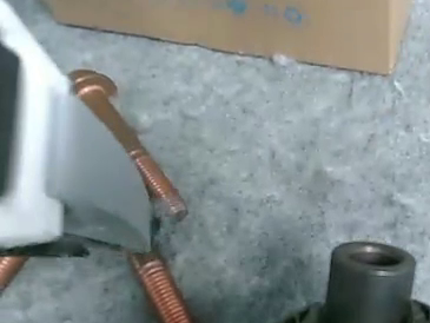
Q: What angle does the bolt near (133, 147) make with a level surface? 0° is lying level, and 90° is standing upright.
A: 4 deg
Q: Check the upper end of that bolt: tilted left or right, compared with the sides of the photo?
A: left
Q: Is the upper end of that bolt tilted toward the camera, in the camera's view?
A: no
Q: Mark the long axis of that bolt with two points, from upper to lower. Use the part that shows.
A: (78, 68) and (183, 217)
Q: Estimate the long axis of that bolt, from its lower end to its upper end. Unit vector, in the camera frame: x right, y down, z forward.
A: [-0.49, -0.68, 0.55]
